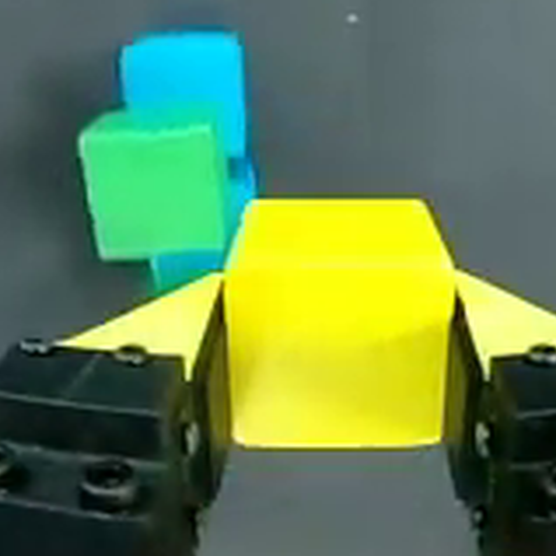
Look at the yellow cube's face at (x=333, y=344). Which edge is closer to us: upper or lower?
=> upper
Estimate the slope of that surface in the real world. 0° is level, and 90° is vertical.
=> 7°
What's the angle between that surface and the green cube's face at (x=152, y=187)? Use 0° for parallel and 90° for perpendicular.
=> 7°
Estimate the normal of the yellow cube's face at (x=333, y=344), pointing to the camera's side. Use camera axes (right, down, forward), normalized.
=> [-0.11, 0.43, -0.90]
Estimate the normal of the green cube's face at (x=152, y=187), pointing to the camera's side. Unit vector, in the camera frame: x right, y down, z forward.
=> [0.01, 0.39, -0.92]
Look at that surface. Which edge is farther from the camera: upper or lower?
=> lower
